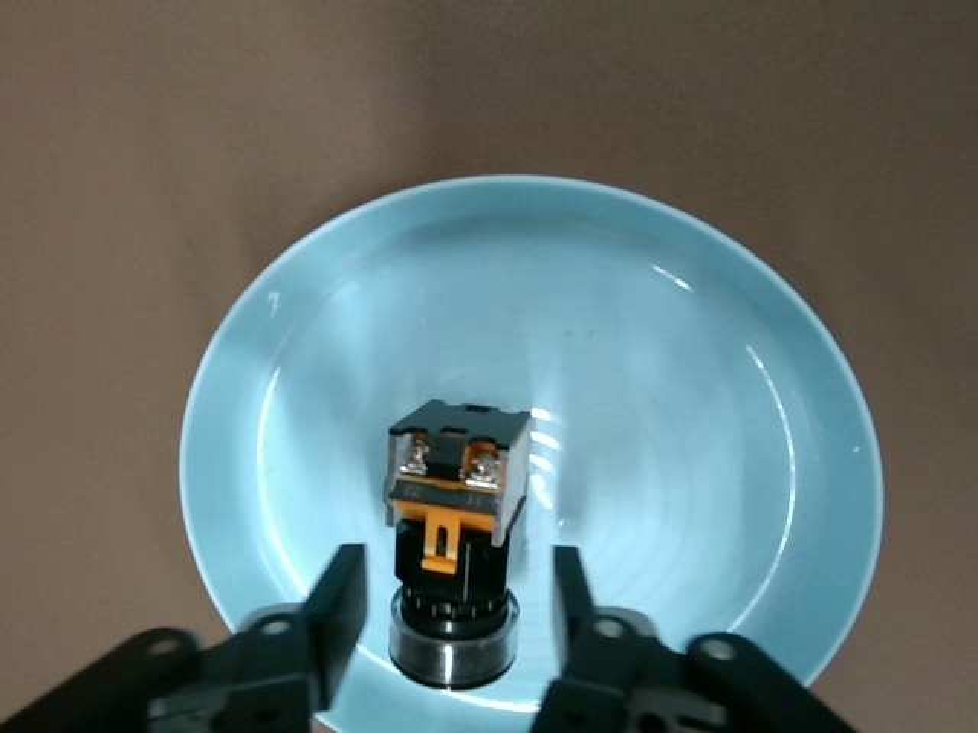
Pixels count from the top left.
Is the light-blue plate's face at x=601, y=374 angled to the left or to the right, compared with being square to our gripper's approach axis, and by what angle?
Left by 7 deg.
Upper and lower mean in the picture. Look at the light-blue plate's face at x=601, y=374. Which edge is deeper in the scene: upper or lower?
Lower.
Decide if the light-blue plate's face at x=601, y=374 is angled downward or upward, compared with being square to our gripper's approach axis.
Down.
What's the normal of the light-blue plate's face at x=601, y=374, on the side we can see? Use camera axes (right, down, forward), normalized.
x=-0.12, y=0.31, z=-0.94
